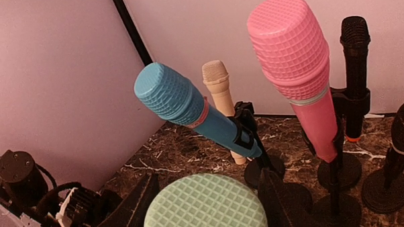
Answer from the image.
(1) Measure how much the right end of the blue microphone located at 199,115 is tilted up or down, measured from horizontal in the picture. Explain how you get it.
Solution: Ends: right 261,154; left 139,74
Result: 33 deg down
